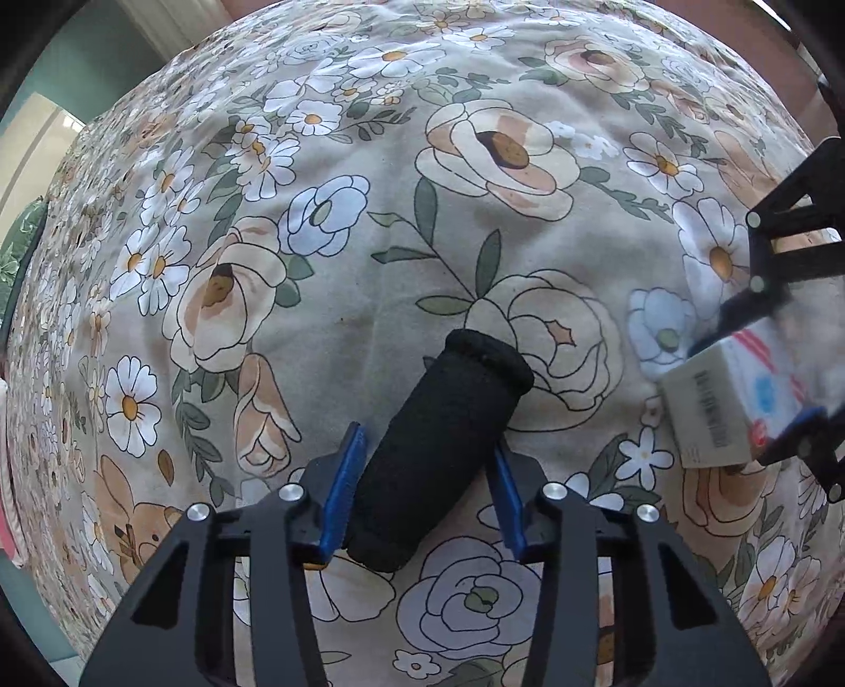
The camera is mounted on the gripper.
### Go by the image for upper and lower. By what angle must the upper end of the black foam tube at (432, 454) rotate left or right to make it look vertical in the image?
turn it left by 32 degrees

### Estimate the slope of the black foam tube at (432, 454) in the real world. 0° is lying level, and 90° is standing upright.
3 degrees

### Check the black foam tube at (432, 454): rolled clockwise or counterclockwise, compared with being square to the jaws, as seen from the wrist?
clockwise

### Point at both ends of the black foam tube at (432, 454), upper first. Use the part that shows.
(499, 339) and (359, 563)

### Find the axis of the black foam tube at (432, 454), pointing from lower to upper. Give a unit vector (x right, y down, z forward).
x=0.52, y=-0.84, z=0.16

